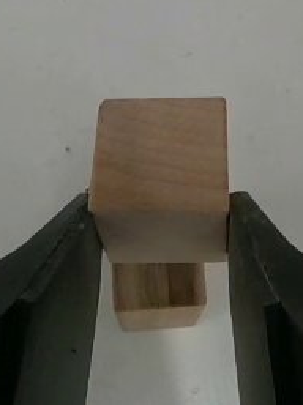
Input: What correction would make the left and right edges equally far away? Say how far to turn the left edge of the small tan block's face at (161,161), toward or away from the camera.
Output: turn it 5 degrees toward the camera
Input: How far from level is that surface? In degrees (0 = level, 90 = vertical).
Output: 9 degrees
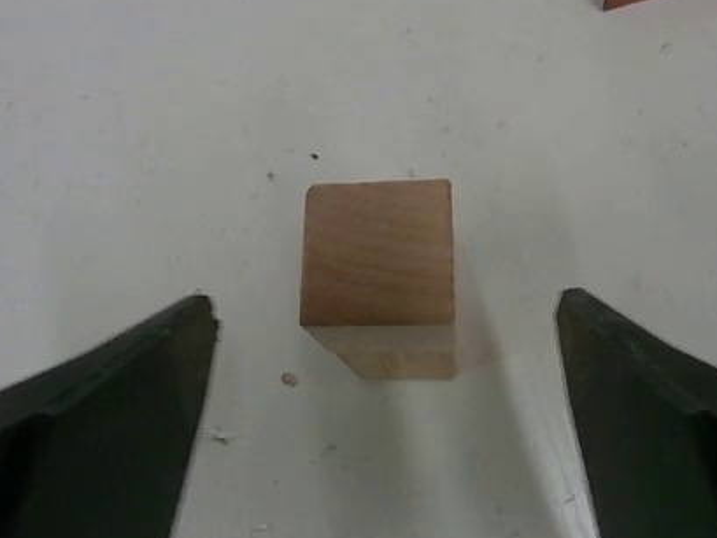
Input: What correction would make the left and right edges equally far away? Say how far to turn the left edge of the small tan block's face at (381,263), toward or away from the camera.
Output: turn it 7 degrees toward the camera
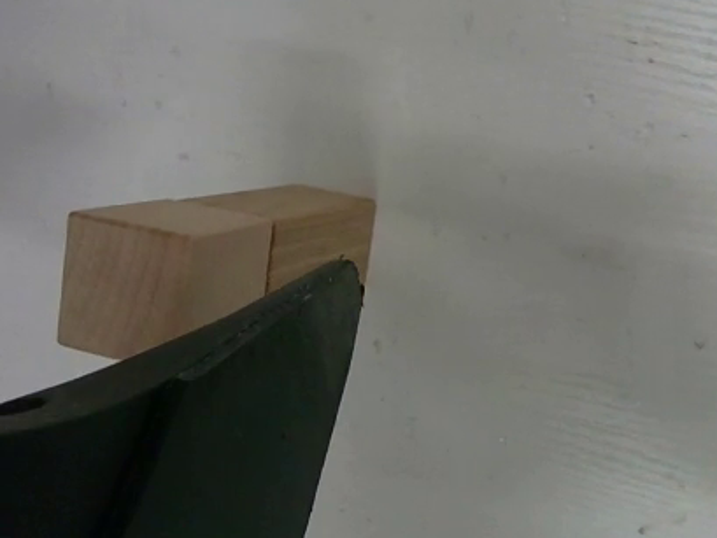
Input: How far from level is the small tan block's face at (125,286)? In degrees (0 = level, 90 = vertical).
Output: 3 degrees
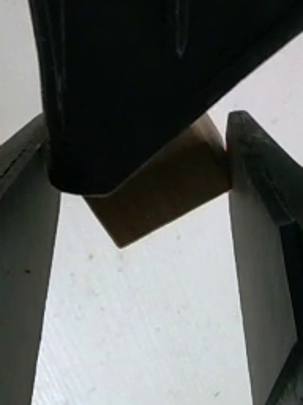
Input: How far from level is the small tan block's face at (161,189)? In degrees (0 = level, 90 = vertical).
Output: 46 degrees
